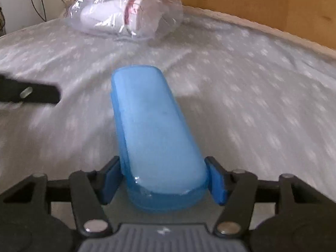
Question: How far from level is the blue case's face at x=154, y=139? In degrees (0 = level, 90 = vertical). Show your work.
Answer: Normal (right, down, forward): x=0.06, y=-0.71, z=-0.70
Up: x=0.06, y=-0.75, z=-0.66
Result: 3°

